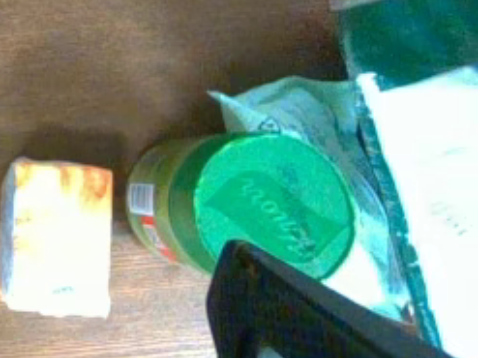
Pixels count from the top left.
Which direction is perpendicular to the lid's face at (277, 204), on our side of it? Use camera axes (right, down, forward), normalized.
(0.45, 0.00, -0.89)
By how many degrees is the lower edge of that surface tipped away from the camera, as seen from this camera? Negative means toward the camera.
2
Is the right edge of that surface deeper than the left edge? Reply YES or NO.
YES
